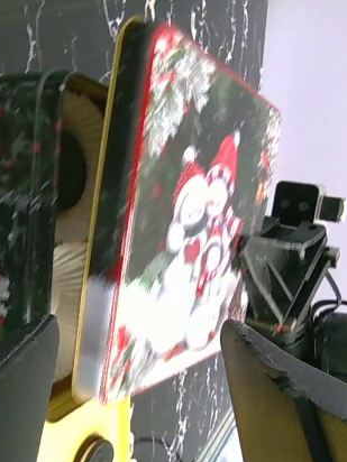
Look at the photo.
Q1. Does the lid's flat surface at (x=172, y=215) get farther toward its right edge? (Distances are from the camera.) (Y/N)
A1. Y

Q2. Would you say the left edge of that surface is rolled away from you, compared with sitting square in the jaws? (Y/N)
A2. N

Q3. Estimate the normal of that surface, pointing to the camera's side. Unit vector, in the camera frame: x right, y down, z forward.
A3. x=0.85, y=0.17, z=-0.50

